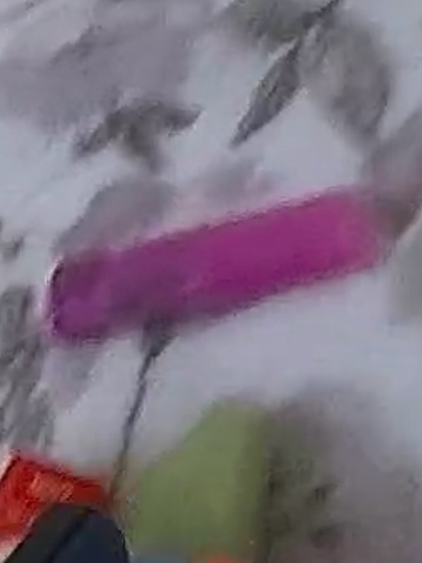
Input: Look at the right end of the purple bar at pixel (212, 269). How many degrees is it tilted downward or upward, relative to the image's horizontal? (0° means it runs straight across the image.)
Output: upward by 15 degrees
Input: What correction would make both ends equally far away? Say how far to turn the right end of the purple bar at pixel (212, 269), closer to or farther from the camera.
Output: turn it farther from the camera by 22 degrees
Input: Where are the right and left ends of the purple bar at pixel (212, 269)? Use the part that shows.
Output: (381, 224) and (44, 314)
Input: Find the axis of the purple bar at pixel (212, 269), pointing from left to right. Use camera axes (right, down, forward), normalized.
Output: [0.90, -0.24, -0.37]
